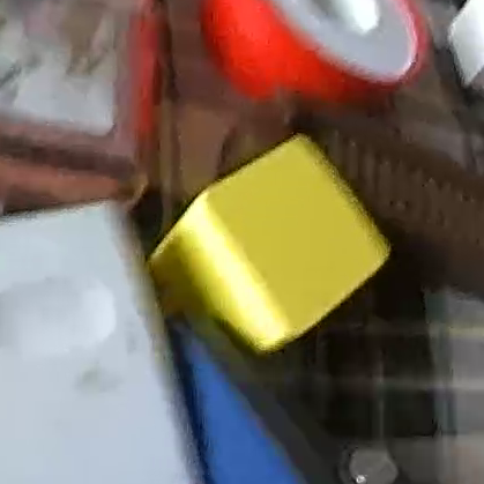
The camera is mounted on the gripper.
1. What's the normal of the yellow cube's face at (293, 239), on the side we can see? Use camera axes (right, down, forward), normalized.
[0.45, -0.42, -0.79]
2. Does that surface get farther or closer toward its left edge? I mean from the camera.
closer
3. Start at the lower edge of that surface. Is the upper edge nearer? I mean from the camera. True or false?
false
